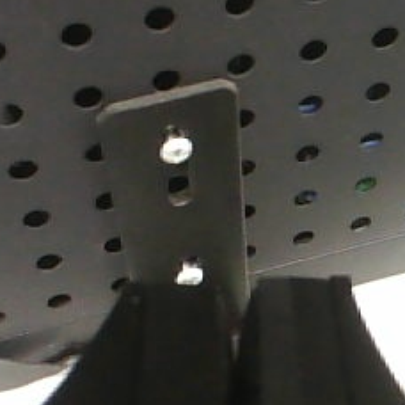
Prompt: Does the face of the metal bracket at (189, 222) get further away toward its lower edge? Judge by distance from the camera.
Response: Yes

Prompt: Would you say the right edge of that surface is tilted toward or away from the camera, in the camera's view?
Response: Away

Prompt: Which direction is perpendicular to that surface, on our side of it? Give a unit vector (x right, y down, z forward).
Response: (0.24, 0.73, -0.64)

